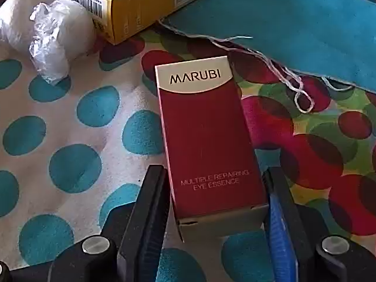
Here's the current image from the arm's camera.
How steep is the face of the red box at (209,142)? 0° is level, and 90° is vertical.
6 degrees.
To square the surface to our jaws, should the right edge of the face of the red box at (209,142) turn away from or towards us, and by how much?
0 degrees.
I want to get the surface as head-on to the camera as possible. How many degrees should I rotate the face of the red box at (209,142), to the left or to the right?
Turn it right by 1 degree.
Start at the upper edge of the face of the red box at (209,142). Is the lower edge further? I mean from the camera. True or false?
False.
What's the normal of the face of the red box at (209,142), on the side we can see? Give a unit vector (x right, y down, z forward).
[-0.06, -0.51, -0.86]
